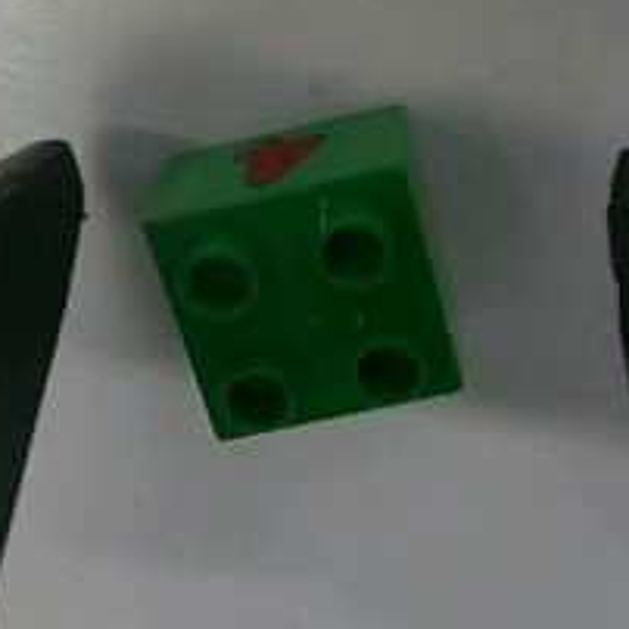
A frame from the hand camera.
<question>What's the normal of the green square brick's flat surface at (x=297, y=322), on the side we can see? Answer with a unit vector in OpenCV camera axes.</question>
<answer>(-0.10, 0.54, -0.84)</answer>
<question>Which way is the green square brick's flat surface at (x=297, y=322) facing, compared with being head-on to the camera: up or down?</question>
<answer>down</answer>
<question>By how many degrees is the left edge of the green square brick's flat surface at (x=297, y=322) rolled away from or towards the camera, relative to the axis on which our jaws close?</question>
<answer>2 degrees away</answer>
